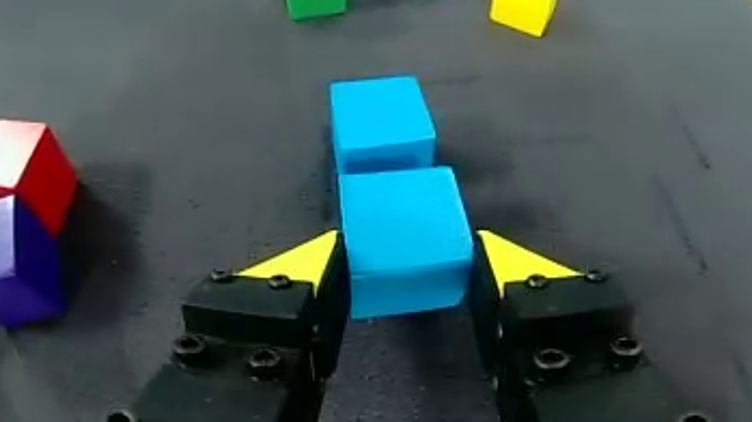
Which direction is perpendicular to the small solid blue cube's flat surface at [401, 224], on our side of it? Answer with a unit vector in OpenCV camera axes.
x=-0.02, y=-0.56, z=-0.83
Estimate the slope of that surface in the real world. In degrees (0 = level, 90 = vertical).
3 degrees
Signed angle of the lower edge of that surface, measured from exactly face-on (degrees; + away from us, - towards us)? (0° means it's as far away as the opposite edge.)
-32
